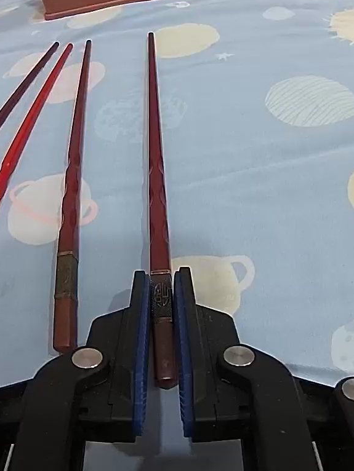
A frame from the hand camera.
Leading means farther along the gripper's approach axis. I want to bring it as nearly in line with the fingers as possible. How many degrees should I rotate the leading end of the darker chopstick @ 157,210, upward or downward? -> Turn it 31 deg down
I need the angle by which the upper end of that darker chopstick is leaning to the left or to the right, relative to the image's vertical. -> 2 deg left
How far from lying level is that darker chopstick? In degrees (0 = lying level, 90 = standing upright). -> 1 deg
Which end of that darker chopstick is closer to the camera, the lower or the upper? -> Lower
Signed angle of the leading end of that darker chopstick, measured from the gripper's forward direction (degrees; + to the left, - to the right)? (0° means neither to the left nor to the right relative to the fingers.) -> 3
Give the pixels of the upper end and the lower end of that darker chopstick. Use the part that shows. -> 150,32 and 165,388
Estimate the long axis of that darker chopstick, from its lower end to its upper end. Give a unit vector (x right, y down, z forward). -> [-0.07, -0.79, 0.61]
